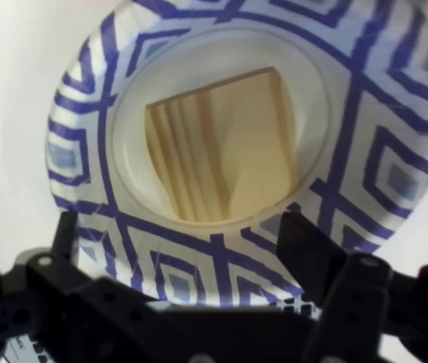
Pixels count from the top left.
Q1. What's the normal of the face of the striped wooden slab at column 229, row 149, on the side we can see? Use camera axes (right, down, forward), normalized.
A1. (0.18, 0.43, -0.88)

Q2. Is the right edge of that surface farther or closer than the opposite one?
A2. farther

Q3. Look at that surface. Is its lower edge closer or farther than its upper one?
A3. farther

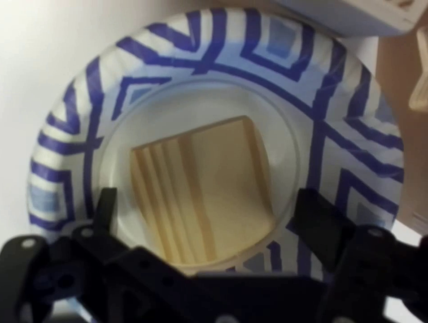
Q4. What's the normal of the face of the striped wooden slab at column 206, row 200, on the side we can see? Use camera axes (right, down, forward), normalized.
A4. (0.23, 0.20, -0.95)

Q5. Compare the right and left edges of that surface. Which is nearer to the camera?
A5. left

